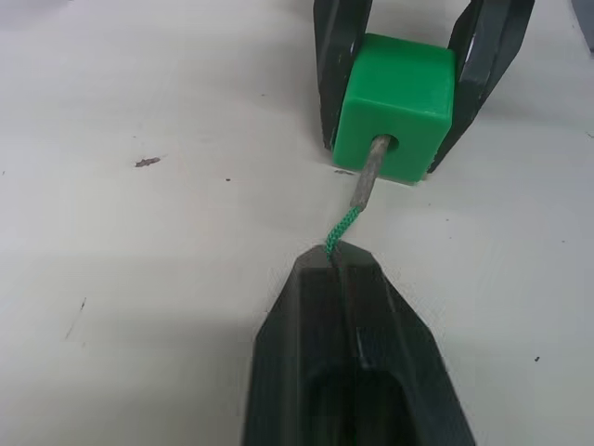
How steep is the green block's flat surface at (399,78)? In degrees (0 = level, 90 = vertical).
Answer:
4°
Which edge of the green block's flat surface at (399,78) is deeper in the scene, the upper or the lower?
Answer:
upper
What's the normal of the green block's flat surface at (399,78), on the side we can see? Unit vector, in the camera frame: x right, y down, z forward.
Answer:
[0.03, -0.45, -0.89]
